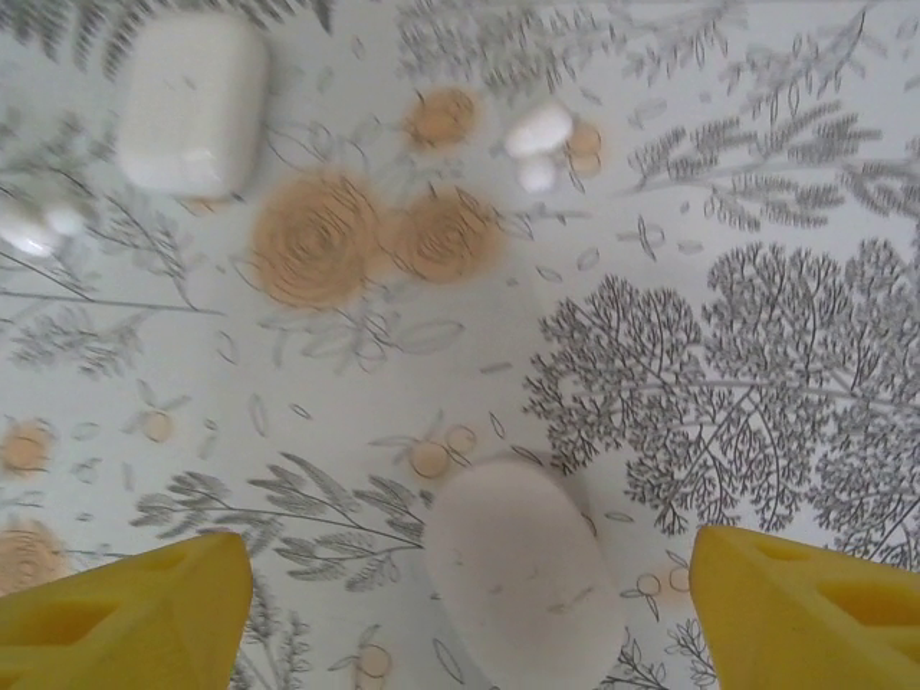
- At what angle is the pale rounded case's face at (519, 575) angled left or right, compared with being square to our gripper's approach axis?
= 10 degrees left.
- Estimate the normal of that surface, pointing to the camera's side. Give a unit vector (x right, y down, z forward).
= x=-0.16, y=-0.13, z=-0.98
